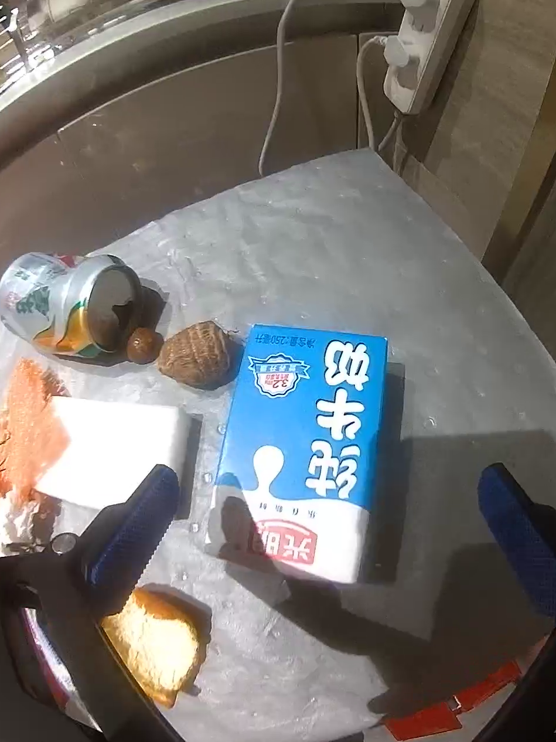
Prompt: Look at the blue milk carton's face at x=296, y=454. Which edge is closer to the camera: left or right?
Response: The right edge.

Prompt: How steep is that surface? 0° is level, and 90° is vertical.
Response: 2 degrees.

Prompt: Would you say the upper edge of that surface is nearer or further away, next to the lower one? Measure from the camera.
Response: Further away.

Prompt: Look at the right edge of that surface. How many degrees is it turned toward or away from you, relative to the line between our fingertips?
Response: 4 degrees toward me.

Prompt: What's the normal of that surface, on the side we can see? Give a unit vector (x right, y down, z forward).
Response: [-0.19, -0.39, -0.90]

